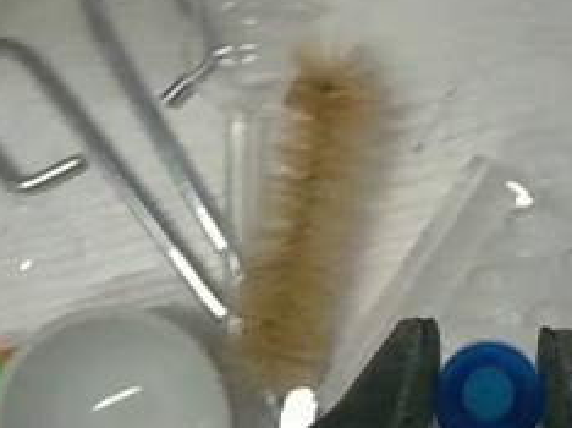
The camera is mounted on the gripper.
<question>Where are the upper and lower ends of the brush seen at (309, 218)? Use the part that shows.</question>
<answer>(346, 47) and (272, 392)</answer>
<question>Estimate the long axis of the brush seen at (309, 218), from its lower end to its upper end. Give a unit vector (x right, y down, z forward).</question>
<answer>x=0.20, y=-0.98, z=-0.07</answer>
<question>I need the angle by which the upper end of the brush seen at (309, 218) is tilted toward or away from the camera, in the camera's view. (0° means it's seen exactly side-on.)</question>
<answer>4 degrees toward</answer>
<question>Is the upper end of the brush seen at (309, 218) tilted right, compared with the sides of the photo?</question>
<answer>Yes</answer>
